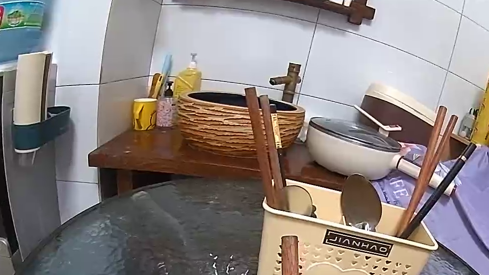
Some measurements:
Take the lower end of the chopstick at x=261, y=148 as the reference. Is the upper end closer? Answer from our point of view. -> Yes.
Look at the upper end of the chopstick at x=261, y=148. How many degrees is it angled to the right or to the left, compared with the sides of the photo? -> 11° to the left.
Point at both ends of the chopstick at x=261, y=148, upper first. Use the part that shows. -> x=250, y=87 and x=273, y=210
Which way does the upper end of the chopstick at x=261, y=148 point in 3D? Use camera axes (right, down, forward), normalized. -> x=-0.20, y=-0.95, z=-0.22
